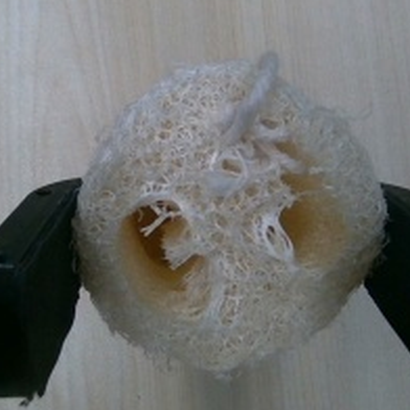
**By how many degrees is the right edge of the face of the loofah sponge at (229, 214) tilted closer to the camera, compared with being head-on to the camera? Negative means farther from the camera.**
-9

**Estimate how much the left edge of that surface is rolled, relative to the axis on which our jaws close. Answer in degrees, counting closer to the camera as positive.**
2

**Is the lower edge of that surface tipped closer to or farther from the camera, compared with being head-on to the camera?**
Farther

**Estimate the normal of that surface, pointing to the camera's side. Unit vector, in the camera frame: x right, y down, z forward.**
x=0.10, y=0.23, z=-0.97

